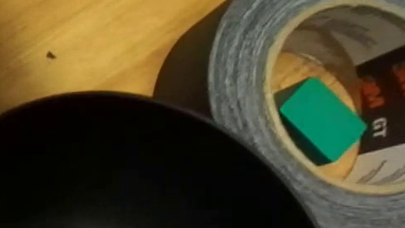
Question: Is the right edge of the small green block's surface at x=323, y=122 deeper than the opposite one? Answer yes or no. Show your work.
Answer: Normal (right, down, forward): x=0.49, y=-0.24, z=-0.84
Result: Yes

